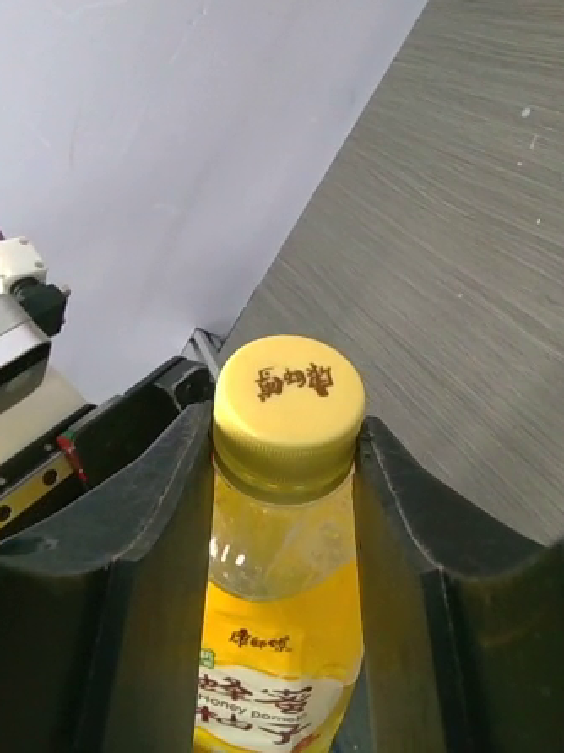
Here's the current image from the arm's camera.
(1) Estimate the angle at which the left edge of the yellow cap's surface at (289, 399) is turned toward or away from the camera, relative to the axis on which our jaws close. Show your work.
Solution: Normal (right, down, forward): [0.07, -0.62, -0.78]
Line between the fingertips: [1.00, 0.01, -0.02]
Result: Toward by 5 degrees.
